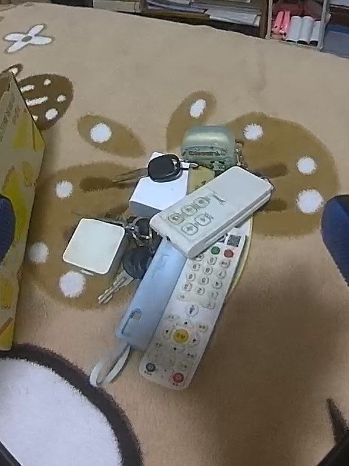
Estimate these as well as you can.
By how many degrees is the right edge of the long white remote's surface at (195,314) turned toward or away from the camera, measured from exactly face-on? toward by 9°
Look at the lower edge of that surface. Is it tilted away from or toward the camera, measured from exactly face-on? toward
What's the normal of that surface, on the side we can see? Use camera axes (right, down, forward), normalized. [-0.20, -0.42, -0.88]
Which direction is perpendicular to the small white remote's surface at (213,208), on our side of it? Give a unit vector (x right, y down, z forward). [-0.04, -0.66, -0.75]
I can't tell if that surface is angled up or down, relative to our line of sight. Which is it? up
